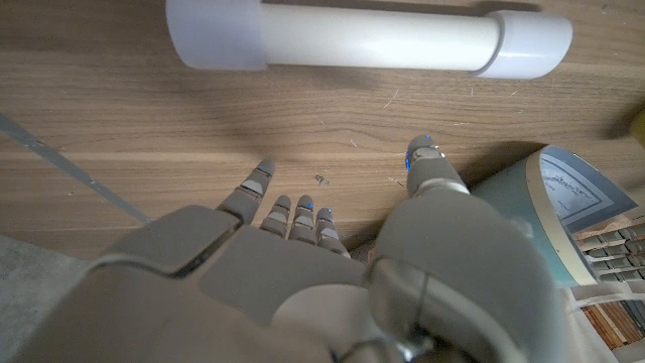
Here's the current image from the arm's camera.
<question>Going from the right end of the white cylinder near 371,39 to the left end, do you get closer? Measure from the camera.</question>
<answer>yes</answer>
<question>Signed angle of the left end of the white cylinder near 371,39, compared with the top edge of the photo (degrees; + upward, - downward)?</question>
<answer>2</answer>
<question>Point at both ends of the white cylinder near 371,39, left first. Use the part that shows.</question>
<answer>262,36 and 497,44</answer>
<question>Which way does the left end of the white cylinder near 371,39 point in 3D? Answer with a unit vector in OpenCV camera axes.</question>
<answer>(-1.00, 0.02, -0.08)</answer>
